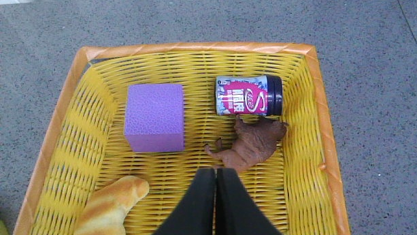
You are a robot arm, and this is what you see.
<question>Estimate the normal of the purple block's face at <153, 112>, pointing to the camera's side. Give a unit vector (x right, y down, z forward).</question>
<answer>x=0.02, y=-0.43, z=-0.90</answer>
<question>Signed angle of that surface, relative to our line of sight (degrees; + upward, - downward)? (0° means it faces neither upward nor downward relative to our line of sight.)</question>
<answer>27</answer>
